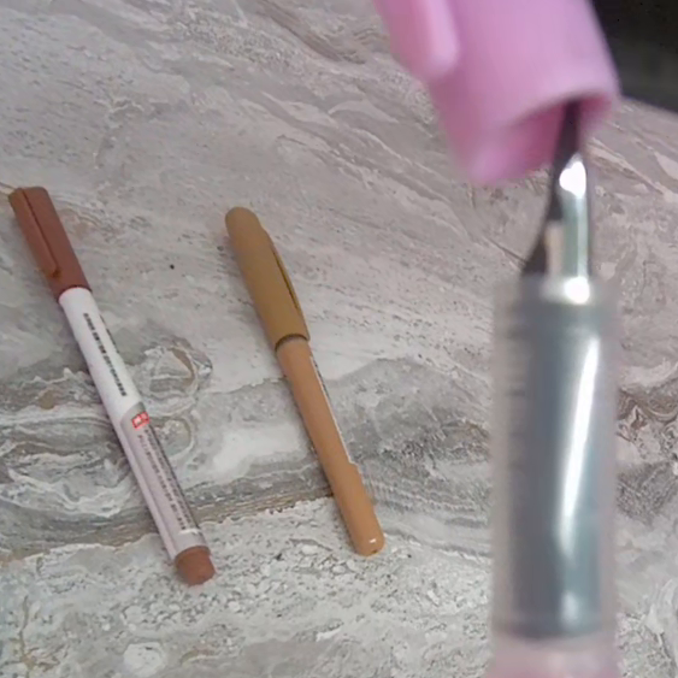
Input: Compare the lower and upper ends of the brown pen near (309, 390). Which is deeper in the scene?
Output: Upper
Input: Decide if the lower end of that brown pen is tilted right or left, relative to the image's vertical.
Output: Right
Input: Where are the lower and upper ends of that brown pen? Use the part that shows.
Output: (371, 554) and (239, 206)
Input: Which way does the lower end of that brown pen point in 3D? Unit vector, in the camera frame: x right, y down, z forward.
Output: (0.31, 0.77, -0.55)
